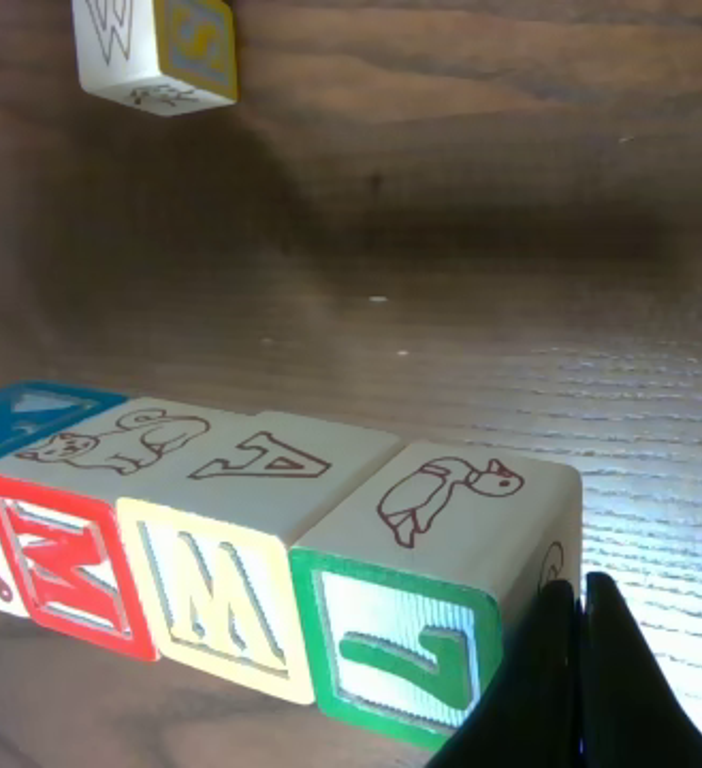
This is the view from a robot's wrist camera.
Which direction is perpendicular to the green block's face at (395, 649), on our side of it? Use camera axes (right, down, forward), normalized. (-0.56, 0.29, -0.78)
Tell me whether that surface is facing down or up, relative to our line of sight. Down
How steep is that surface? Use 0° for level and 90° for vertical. 11°
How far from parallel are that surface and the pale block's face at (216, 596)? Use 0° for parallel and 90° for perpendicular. 2°
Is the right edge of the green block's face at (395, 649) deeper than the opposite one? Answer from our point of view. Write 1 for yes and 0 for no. 0
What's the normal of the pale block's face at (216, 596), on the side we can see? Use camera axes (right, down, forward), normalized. (-0.58, 0.29, -0.76)
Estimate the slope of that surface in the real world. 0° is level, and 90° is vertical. 12°
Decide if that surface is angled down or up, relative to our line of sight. Down
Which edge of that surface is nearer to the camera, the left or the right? The right edge
